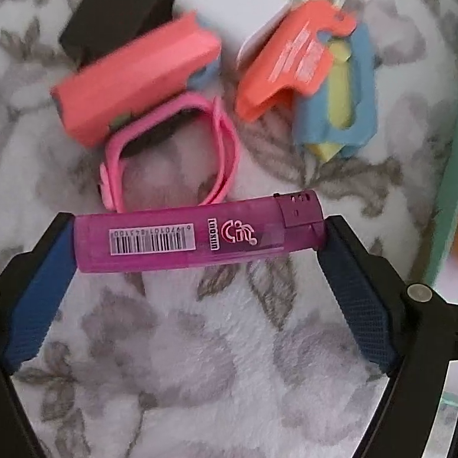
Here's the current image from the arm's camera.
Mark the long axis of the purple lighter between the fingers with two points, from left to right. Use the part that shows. 74,247 and 323,216
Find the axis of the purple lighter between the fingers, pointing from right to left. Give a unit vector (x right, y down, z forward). [-0.99, 0.14, -0.09]
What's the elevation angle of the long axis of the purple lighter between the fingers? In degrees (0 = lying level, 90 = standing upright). 3°
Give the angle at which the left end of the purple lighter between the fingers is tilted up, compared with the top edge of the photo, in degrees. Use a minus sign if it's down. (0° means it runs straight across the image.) -7
